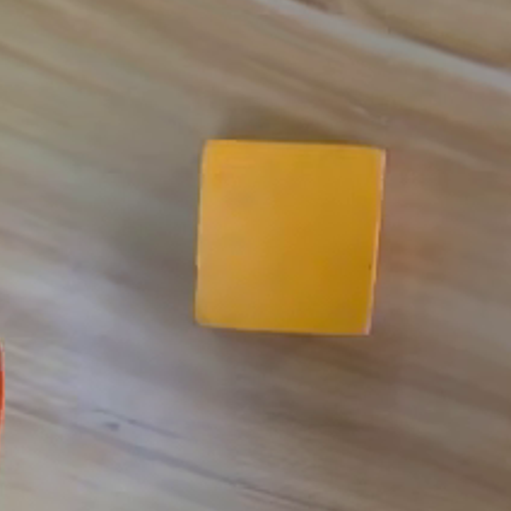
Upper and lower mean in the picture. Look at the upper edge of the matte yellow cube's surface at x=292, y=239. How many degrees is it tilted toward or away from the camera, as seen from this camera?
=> toward the camera by 6°
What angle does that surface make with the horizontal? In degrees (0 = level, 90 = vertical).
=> 1°
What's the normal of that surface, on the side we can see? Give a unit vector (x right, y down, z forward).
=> (-0.03, 0.13, -0.99)
